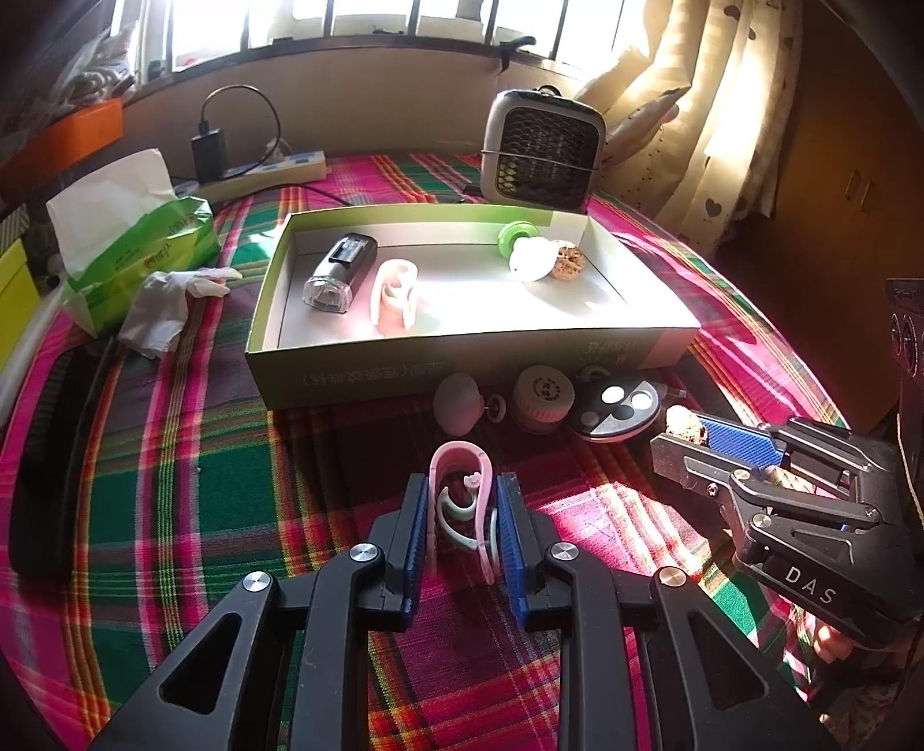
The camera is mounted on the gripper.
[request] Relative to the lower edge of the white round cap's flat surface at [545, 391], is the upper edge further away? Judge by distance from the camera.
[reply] Yes
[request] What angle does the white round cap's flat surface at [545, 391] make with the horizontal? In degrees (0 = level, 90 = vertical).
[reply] 6 deg
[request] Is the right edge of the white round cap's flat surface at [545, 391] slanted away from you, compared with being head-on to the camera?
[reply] Yes
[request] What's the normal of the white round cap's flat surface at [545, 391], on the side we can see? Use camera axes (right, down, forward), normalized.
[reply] [0.13, -0.59, -0.80]
